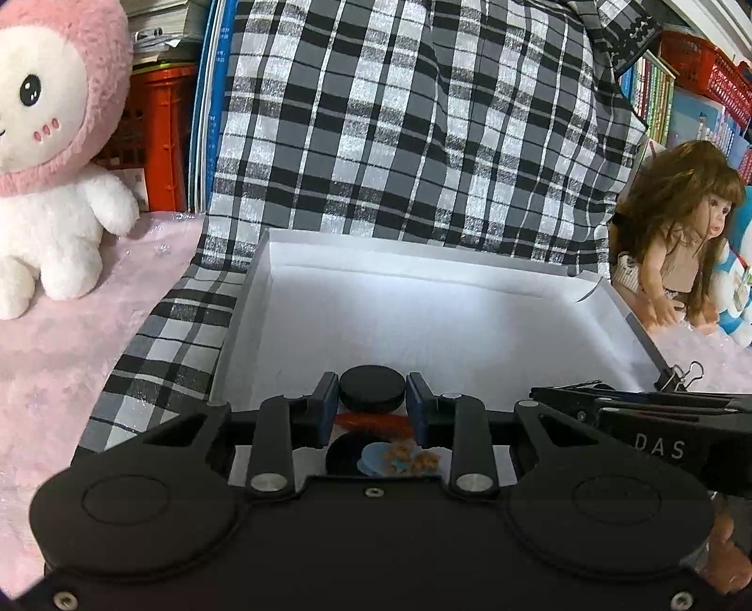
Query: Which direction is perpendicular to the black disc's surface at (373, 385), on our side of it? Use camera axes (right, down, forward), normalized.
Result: x=0.03, y=-0.83, z=-0.56
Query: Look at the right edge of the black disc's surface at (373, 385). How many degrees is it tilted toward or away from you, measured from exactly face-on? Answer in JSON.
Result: {"direction": "away", "degrees": 2}
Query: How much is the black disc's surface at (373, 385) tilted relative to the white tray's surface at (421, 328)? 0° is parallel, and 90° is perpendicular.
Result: 13°
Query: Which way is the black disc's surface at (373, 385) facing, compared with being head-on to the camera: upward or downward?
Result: up
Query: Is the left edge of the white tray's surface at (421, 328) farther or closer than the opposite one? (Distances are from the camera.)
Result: closer
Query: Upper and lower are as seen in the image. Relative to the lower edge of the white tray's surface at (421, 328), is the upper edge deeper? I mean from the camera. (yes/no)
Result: yes
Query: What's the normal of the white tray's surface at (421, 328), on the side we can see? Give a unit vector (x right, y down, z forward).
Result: x=0.19, y=-0.71, z=-0.68
